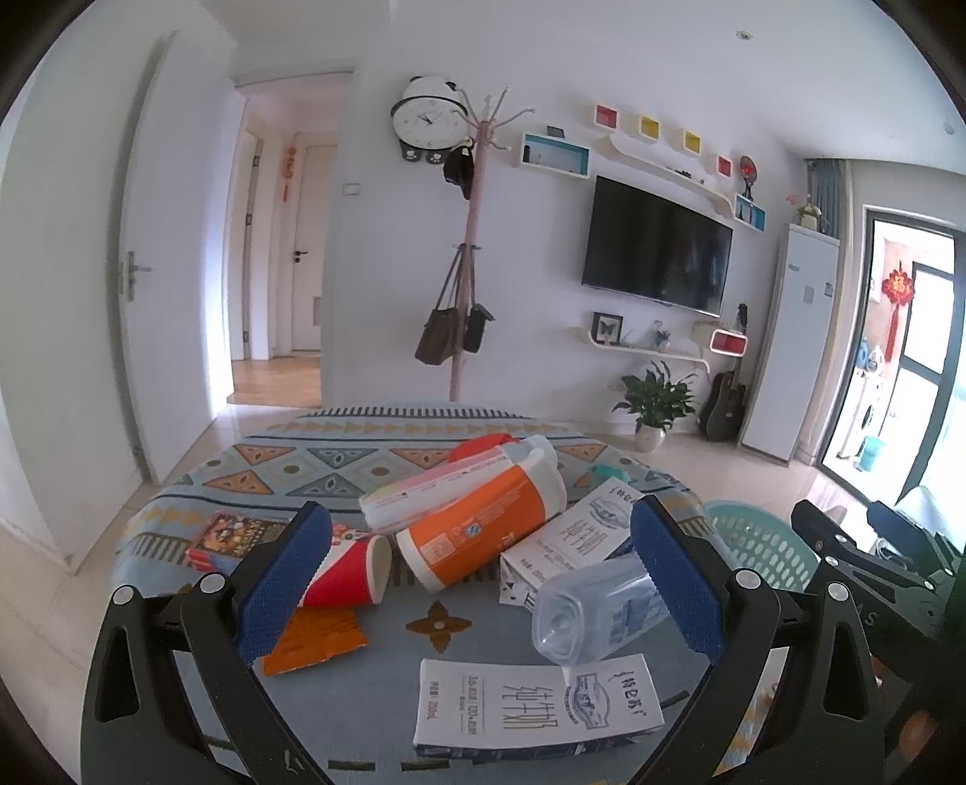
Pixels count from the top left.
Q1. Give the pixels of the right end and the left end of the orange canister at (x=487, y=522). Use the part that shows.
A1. (x=561, y=471) and (x=411, y=569)

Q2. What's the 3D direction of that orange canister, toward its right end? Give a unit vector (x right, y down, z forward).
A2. (0.83, -0.53, 0.17)

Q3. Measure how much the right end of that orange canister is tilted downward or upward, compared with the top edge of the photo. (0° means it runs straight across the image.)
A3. upward by 33 degrees

